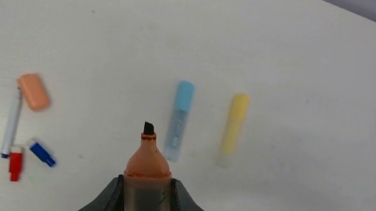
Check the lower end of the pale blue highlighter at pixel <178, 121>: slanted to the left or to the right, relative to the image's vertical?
left
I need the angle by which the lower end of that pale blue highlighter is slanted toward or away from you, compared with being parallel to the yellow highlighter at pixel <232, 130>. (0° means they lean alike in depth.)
0°
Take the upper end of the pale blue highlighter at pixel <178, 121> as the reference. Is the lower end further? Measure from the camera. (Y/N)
N
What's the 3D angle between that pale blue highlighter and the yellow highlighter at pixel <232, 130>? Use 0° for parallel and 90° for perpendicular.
3°
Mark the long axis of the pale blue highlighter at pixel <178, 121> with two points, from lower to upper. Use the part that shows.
<168, 160> and <188, 81>
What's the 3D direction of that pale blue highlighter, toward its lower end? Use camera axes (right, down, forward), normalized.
[-0.23, 0.94, -0.24]
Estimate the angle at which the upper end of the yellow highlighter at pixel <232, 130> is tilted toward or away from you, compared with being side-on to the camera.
away by 12°
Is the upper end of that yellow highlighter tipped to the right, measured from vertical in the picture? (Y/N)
Y
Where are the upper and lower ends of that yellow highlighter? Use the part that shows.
<243, 93> and <222, 166>
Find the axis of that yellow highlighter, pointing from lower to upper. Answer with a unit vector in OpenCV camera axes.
[0.28, -0.93, 0.25]
